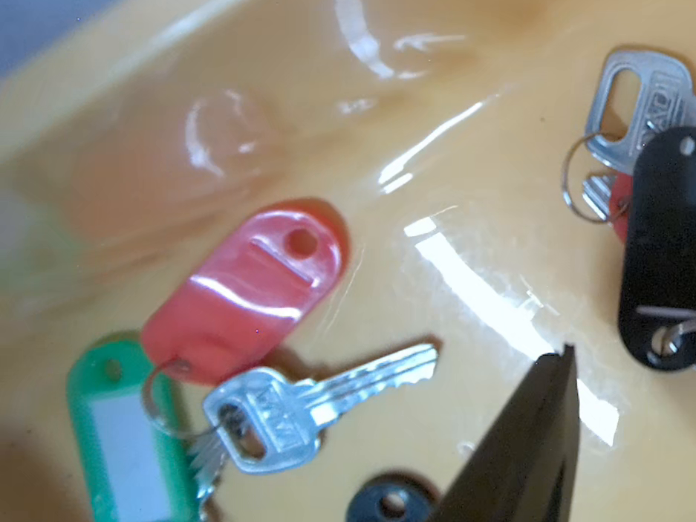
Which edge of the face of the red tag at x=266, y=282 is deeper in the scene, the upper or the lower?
the lower edge
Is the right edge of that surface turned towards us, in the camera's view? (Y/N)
Y
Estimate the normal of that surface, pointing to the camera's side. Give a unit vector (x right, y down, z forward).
[-0.48, 0.38, -0.79]
